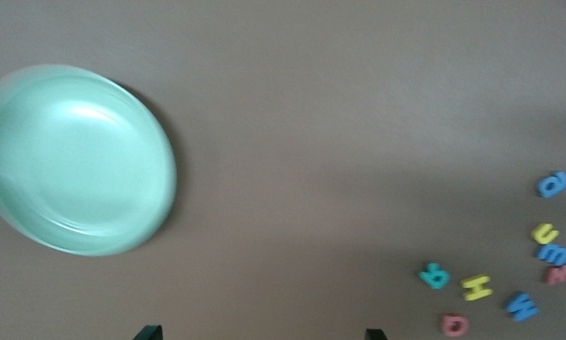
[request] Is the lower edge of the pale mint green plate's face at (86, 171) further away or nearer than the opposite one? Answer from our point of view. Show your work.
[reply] Normal (right, down, forward): x=0.05, y=0.12, z=-0.99
Result: Further away
